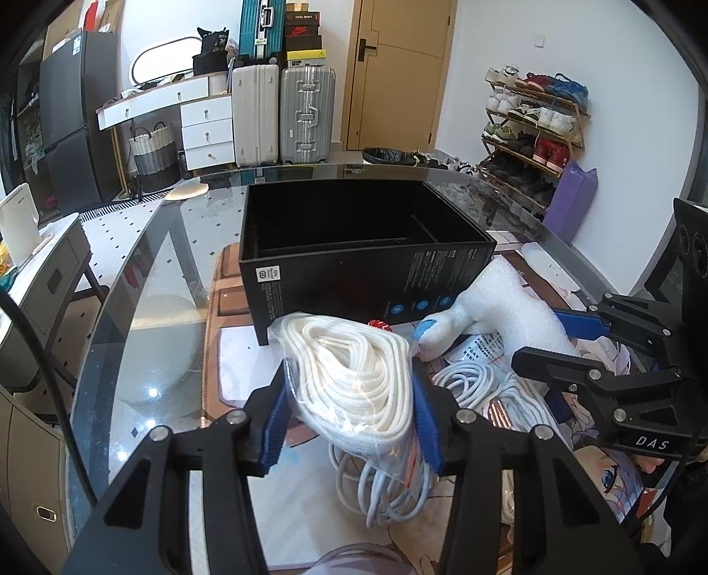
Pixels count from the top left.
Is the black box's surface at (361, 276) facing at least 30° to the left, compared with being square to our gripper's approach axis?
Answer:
No.
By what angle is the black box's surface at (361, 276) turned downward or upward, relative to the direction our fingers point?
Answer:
Down by 29°.
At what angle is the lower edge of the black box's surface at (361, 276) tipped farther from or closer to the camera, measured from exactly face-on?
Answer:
Farther by 41°.
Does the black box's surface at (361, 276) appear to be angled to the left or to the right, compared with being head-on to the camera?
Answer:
Right.
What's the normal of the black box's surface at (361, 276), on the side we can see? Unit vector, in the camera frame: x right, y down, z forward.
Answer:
(0.28, 0.66, -0.70)
